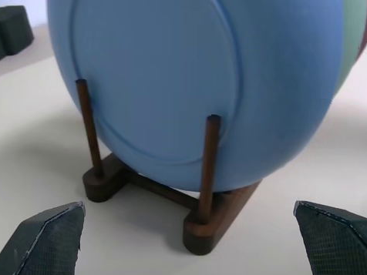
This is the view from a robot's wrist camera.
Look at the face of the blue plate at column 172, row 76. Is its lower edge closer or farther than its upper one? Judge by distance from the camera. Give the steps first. Normal (right, down, forward): (-0.52, 0.46, -0.72)
Result: Farther.
